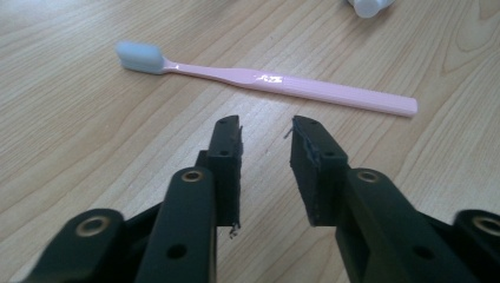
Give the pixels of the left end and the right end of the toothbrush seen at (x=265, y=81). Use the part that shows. (x=115, y=56) and (x=417, y=108)
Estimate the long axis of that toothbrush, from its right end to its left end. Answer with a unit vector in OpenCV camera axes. (-0.99, -0.17, 0.00)
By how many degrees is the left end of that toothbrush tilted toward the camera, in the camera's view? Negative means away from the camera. 2
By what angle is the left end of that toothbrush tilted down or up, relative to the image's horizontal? 10 degrees up
